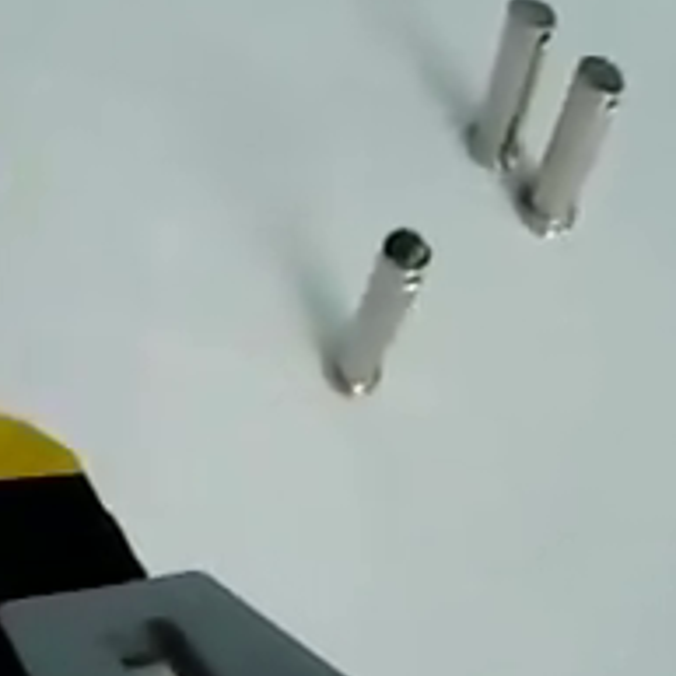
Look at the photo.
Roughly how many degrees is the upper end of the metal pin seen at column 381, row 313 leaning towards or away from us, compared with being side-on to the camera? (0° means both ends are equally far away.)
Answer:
towards by 55°
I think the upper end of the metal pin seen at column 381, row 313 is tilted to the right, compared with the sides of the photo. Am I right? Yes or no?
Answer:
yes
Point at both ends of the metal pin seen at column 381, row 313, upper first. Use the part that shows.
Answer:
column 414, row 232 and column 344, row 392
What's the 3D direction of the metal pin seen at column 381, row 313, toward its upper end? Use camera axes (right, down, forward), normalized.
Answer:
[0.20, -0.51, -0.83]
